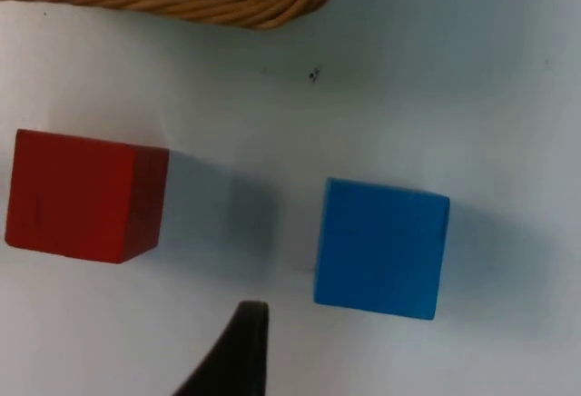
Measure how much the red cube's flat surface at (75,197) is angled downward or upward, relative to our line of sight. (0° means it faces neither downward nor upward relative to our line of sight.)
2° down
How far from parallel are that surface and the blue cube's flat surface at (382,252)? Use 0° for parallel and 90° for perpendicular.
1°
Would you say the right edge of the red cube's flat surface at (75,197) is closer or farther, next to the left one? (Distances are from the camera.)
closer
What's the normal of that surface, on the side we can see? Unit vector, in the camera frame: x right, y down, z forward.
x=-0.07, y=0.04, z=-1.00
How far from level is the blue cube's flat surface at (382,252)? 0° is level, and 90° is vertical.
1°
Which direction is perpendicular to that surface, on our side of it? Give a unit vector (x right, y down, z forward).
x=-0.06, y=0.04, z=-1.00
